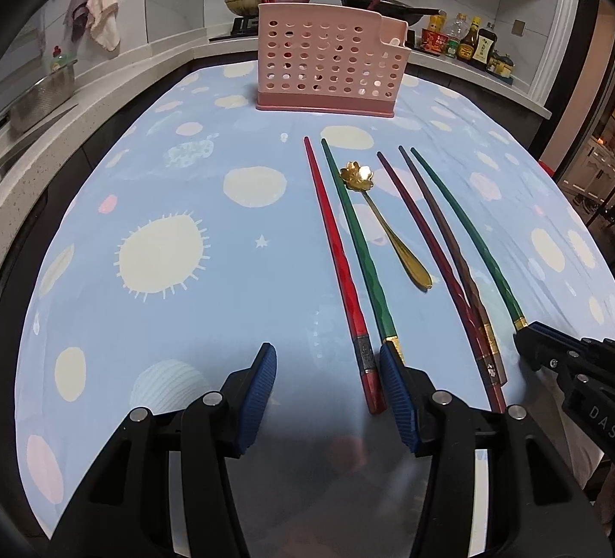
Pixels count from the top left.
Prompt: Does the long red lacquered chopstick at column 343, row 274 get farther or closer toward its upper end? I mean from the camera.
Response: Farther.

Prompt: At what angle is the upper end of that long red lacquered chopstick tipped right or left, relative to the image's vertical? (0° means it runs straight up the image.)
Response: Left by 15 degrees.

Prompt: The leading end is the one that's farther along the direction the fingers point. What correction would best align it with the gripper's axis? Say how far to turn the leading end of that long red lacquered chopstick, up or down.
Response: Turn it down by 43 degrees.

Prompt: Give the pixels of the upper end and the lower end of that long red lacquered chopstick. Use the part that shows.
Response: column 305, row 136 and column 378, row 413

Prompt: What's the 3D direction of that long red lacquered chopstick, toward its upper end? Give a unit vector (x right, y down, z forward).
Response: [-0.15, -0.84, 0.52]

